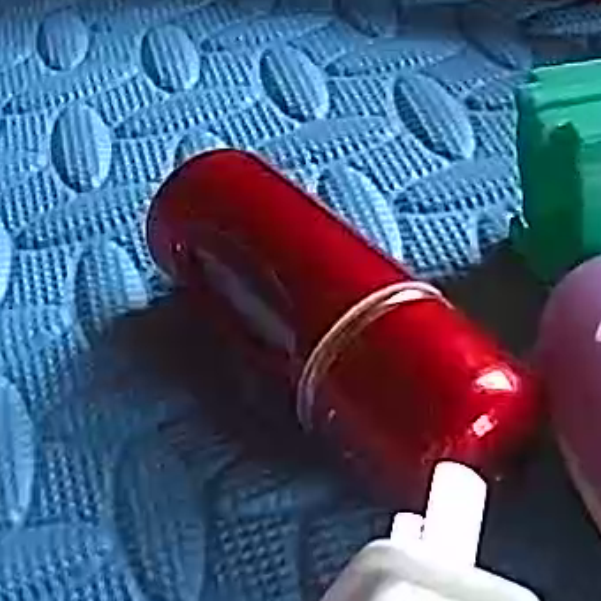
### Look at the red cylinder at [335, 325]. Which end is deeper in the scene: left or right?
Left

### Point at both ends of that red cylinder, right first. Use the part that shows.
[498, 477] and [169, 176]

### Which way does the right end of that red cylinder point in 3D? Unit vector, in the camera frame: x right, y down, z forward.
x=0.58, y=0.54, z=-0.61

